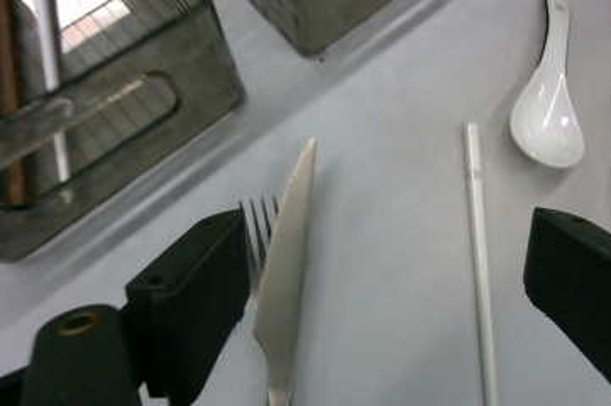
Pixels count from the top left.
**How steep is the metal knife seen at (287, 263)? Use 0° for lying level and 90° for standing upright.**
6 deg

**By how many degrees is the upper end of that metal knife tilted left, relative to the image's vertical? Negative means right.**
-9

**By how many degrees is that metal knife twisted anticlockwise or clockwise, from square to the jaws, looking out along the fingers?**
8 deg clockwise

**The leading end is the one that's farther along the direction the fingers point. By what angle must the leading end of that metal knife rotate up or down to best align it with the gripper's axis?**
Turn it 64 deg down

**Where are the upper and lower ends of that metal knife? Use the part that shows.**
(306, 138) and (266, 404)

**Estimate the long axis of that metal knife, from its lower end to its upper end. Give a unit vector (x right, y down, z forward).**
(0.14, -0.98, 0.13)

